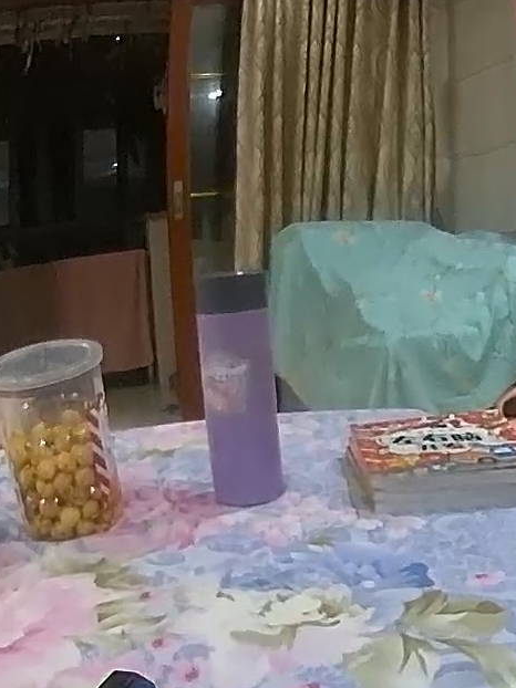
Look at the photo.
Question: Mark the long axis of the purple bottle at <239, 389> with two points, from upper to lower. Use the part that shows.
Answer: <232, 273> and <250, 505>

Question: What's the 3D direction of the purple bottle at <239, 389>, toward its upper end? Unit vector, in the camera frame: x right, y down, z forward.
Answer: (-0.07, -0.99, -0.10)

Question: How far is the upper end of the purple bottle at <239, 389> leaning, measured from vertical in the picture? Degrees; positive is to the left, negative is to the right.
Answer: 4

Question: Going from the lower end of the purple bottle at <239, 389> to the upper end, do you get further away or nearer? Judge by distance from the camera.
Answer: Nearer

